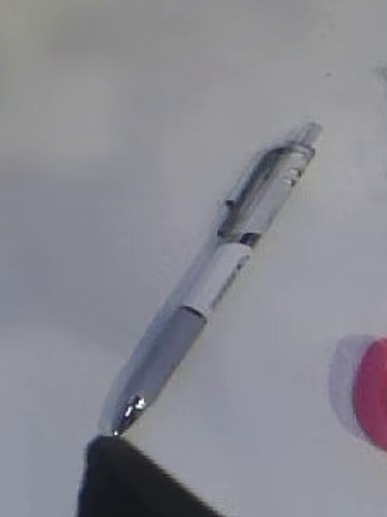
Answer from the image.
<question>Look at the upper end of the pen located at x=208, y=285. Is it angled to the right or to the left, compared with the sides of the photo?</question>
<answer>to the right</answer>
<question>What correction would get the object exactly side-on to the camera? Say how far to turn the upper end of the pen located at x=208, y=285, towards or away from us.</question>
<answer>turn it 24° towards us</answer>
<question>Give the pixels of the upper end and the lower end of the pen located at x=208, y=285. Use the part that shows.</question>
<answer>x=311, y=122 and x=114, y=435</answer>
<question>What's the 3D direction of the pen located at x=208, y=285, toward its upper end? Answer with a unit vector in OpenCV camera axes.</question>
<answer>(0.46, -0.79, 0.40)</answer>
